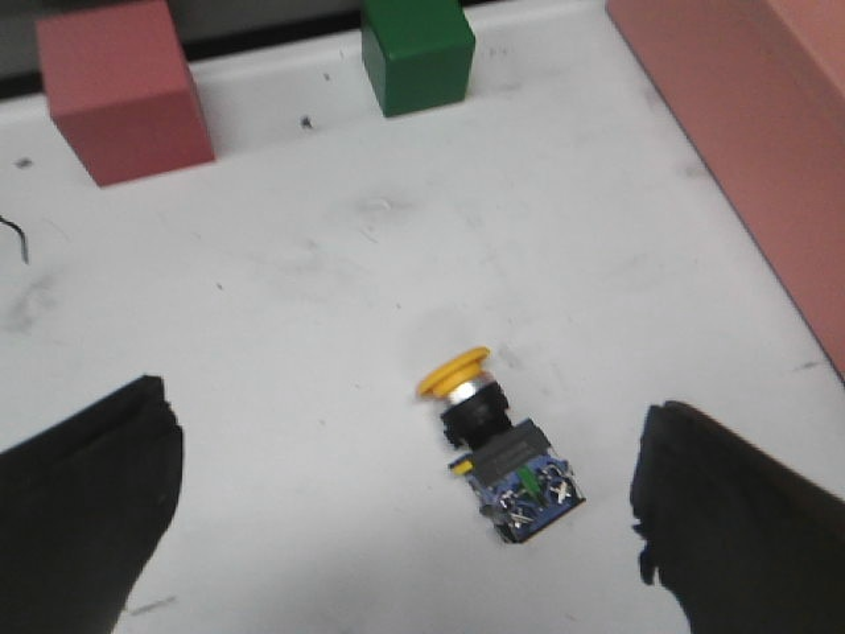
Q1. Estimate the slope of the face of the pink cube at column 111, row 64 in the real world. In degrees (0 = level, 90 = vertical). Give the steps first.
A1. Normal (right, down, forward): (0.06, -0.38, -0.92)
Up: (0.07, -0.37, -0.93)
Result: 1 deg

